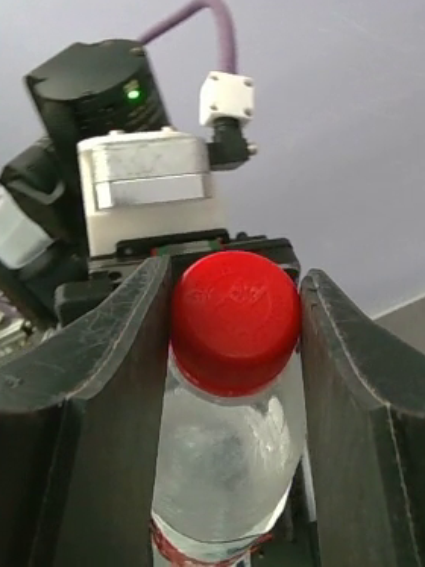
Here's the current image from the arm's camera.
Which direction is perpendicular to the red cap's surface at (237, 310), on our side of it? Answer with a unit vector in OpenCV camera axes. (-0.01, -0.33, -0.94)
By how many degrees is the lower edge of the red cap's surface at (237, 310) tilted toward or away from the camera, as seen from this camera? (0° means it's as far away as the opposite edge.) 17 degrees toward.
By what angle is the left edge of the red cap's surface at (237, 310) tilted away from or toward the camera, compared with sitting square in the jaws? 2 degrees toward.
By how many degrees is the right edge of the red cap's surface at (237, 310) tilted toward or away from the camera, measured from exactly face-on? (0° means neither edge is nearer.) 2 degrees away.
